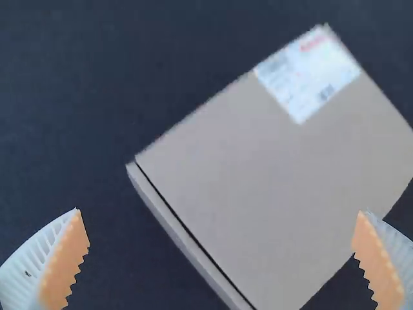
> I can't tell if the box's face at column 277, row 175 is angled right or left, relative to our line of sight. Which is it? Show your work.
Normal (right, down, forward): (0.08, -0.25, -0.97)
Result: Right.
